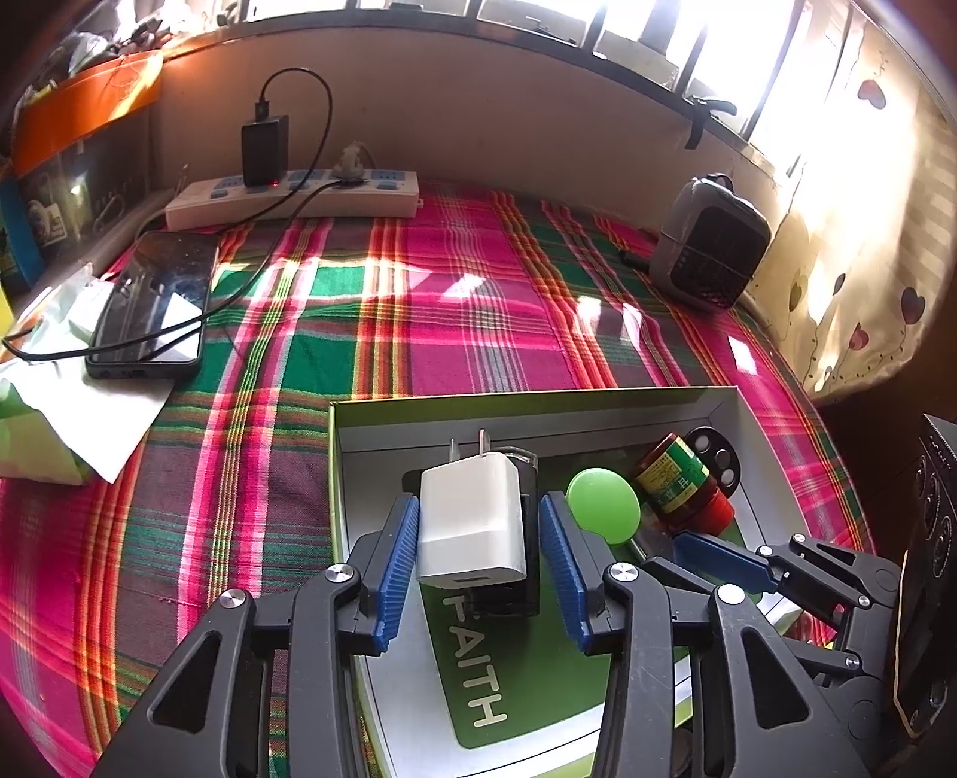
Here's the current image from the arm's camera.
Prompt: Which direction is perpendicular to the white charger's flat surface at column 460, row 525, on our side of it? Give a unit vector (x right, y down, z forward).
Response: (-0.37, -0.62, -0.70)

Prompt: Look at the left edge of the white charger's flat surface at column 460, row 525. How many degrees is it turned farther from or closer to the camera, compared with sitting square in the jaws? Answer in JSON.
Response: {"direction": "farther", "degrees": 23}

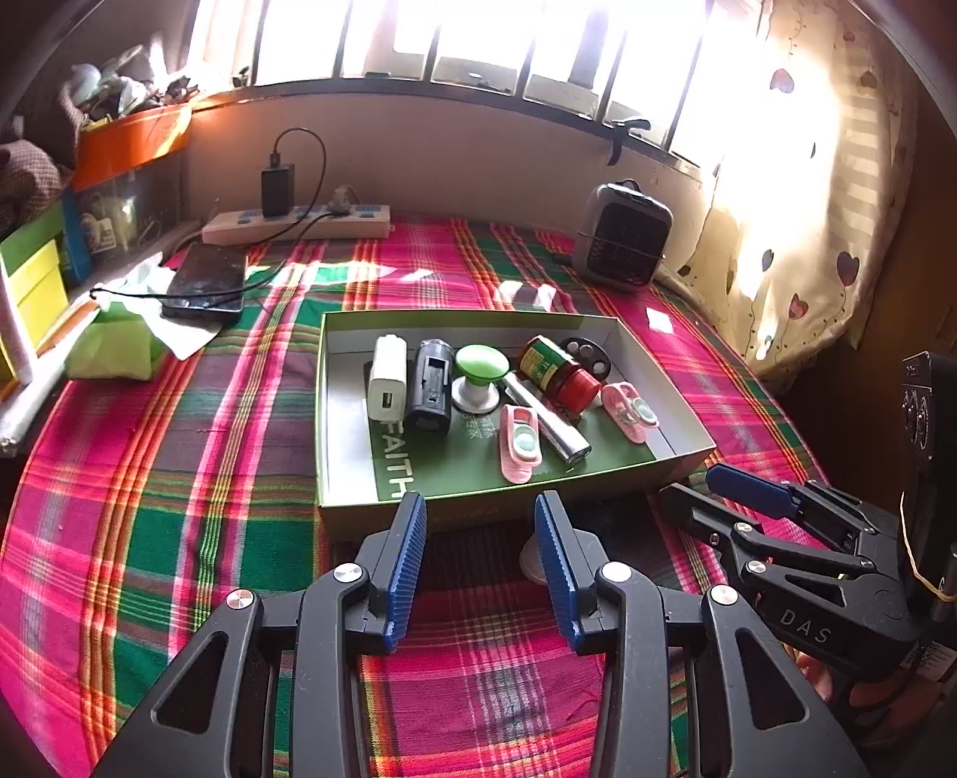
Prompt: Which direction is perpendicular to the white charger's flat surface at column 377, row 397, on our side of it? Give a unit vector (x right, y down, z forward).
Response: (0.14, 0.65, -0.75)

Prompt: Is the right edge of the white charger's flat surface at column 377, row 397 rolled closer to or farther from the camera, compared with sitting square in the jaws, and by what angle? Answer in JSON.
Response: {"direction": "farther", "degrees": 7}

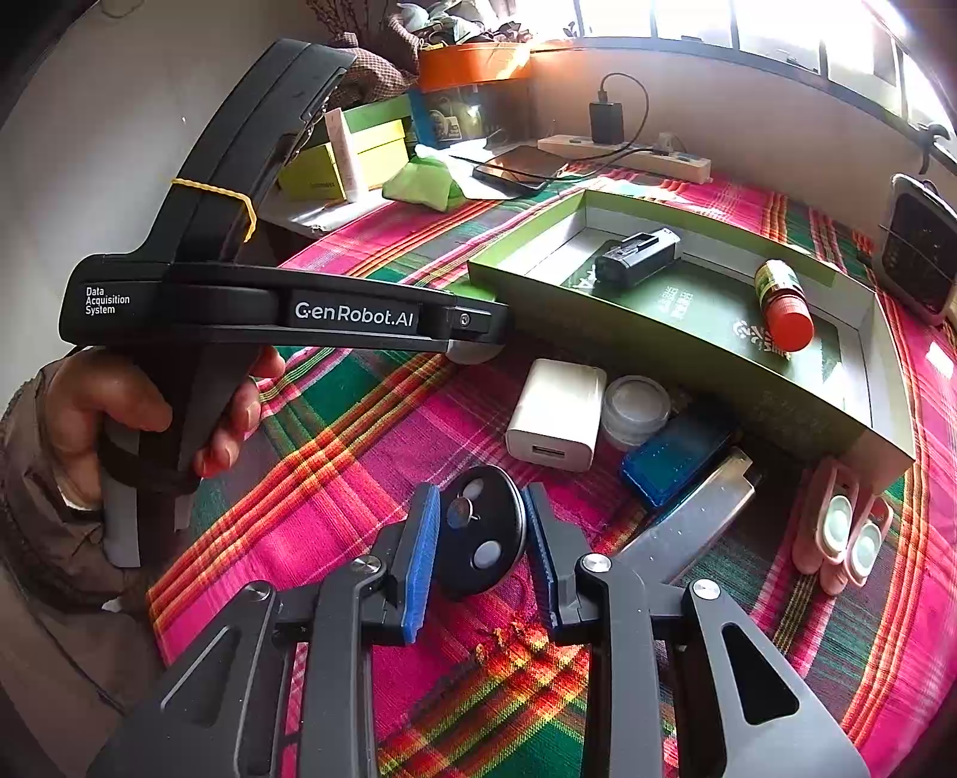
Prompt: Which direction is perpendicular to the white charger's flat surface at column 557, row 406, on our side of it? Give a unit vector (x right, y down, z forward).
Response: (-0.12, -0.69, -0.71)

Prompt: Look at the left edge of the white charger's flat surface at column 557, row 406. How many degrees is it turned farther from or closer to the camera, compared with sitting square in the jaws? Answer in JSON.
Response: {"direction": "farther", "degrees": 7}

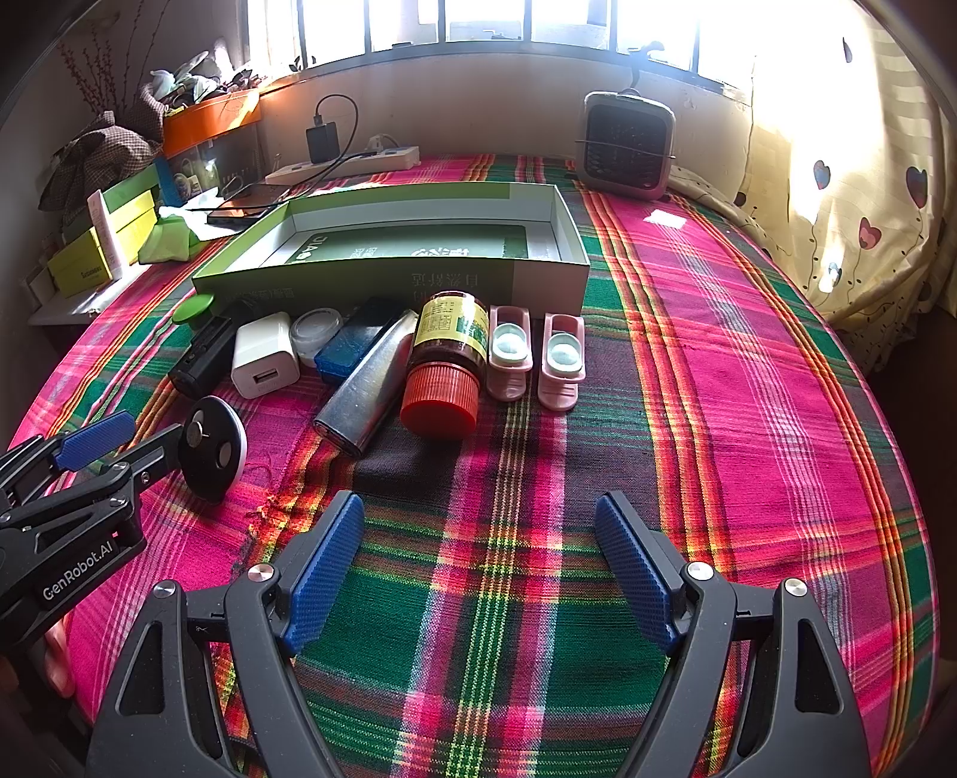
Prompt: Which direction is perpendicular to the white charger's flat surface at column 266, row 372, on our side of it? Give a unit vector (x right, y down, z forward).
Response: (0.38, 0.60, -0.70)

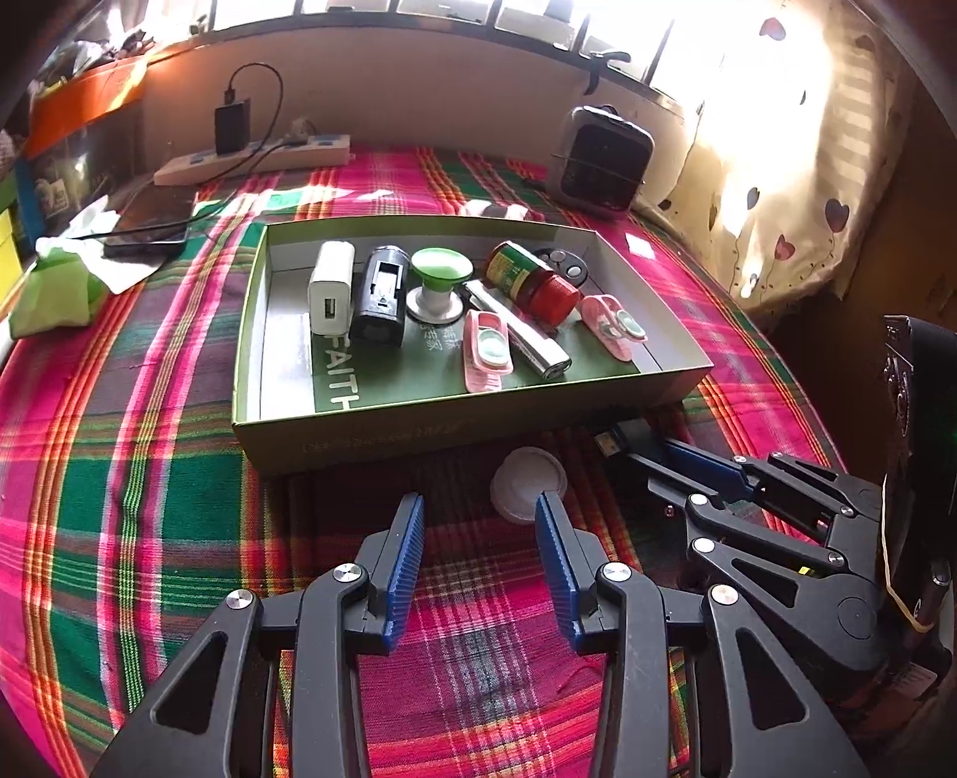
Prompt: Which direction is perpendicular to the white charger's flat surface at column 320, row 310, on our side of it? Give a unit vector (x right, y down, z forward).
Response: (0.21, 0.75, -0.63)

